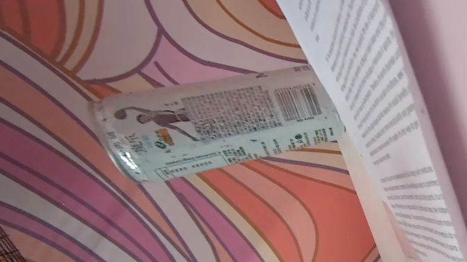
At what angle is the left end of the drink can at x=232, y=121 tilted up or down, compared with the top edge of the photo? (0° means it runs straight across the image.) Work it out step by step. Ends: left x=105, y=147; right x=333, y=100
Result: down by 12°
